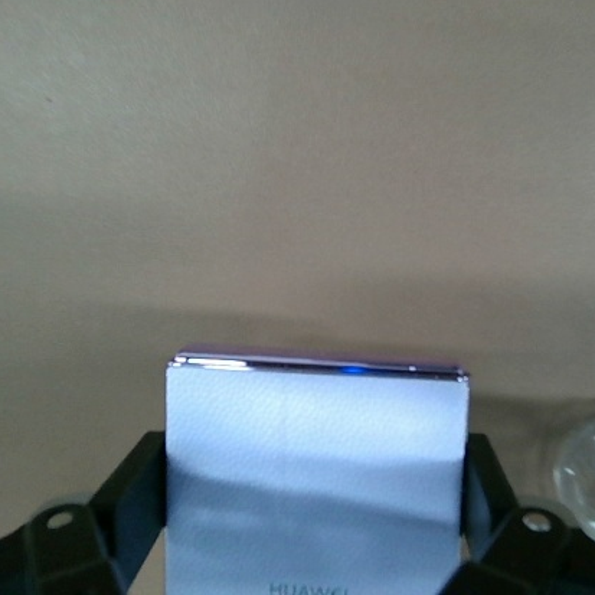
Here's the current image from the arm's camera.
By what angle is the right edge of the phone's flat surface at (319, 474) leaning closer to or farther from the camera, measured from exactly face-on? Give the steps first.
Normal (right, down, forward): (-0.12, 0.13, -0.98)
Result: 5° closer to the camera
